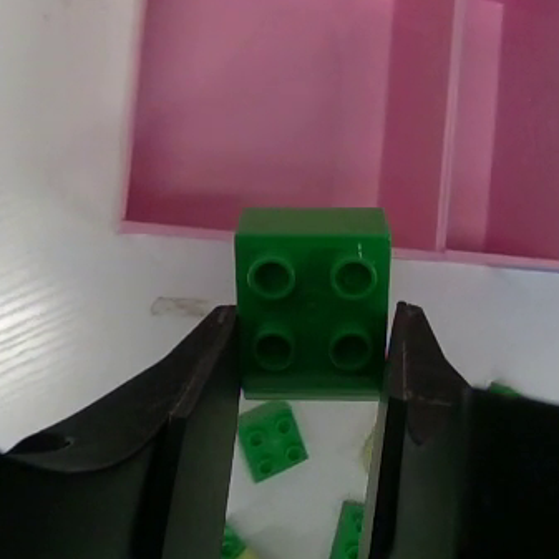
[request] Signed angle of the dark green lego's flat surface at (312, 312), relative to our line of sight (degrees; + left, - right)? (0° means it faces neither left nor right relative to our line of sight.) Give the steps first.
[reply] Normal (right, down, forward): x=-0.09, y=0.27, z=-0.96
Result: 3
